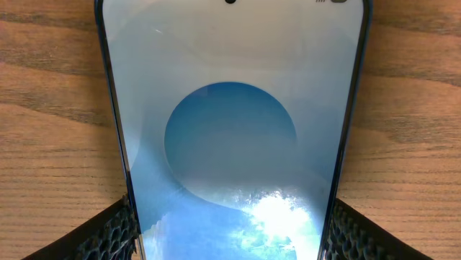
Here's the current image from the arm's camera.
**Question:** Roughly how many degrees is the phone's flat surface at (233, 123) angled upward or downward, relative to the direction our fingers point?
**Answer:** Up by 5°

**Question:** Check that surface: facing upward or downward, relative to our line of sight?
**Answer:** Down

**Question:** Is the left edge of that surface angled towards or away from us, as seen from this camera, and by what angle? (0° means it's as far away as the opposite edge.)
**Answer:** Away by 1°

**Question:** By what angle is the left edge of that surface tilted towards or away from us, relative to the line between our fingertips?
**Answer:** Away by 1°

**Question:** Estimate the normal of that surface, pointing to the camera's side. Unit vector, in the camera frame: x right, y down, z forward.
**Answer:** (-0.03, 0.35, -0.94)

